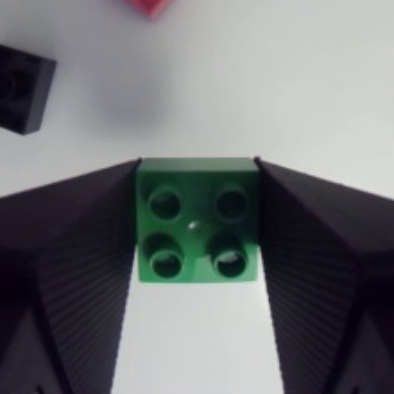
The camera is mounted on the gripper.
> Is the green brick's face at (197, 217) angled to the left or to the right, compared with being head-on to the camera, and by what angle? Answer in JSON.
{"direction": "left", "degrees": 1}
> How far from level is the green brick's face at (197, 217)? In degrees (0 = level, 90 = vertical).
4°.
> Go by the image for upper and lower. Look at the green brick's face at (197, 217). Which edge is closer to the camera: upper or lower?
Upper.
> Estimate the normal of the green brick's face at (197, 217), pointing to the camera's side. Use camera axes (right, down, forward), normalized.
[-0.02, 0.30, -0.96]
